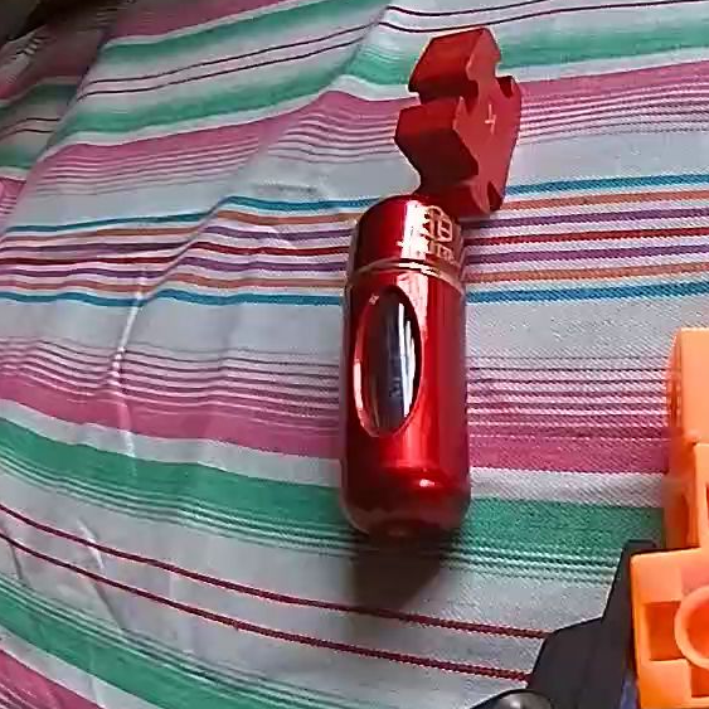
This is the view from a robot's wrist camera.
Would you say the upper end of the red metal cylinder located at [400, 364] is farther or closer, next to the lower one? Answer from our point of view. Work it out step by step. Ends: upper [407, 196]; lower [403, 533]
Axis, lower to upper (right, down, forward): x=0.04, y=-0.89, z=0.45
Result: farther
